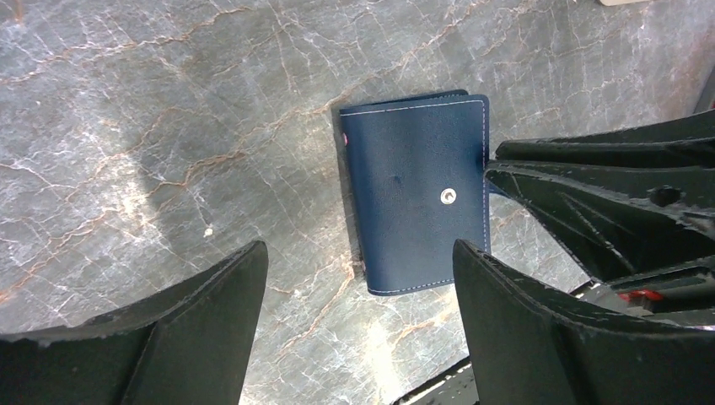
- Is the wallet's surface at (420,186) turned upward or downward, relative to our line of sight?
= down
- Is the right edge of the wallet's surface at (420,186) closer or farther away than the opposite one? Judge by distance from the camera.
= farther away
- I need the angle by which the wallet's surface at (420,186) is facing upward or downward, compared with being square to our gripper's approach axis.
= up by 37 deg
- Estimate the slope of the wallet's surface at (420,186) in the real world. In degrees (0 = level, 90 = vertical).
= 12 deg
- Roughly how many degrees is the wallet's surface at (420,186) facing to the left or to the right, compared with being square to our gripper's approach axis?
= right by 15 deg
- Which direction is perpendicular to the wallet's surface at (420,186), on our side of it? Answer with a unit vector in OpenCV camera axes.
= [0.20, 0.22, -0.95]
